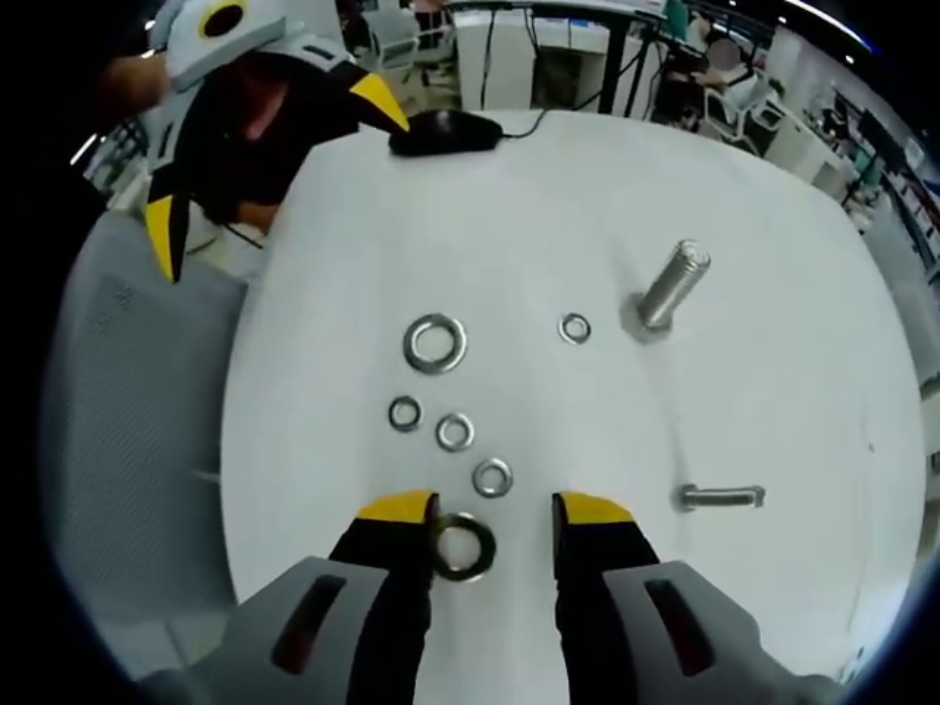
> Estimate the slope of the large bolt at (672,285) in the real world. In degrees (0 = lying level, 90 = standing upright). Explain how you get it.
Ends: upper (699,245); lower (643,325)
Axis, lower to upper (right, down, forward): x=-0.07, y=-0.43, z=-0.90
Up: x=-0.08, y=-0.40, z=-0.91
Result: 88 degrees
